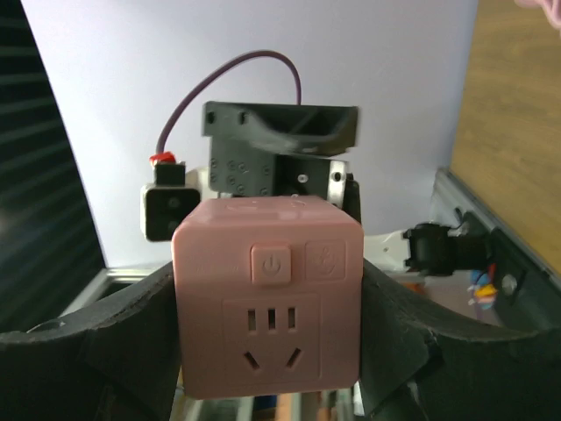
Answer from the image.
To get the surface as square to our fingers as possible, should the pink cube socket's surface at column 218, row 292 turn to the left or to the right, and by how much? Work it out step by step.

Normal (right, down, forward): [0.05, 0.14, -0.99]
Fingers: [0.00, -0.76, 0.65]
Result: Turn it 5 degrees left.

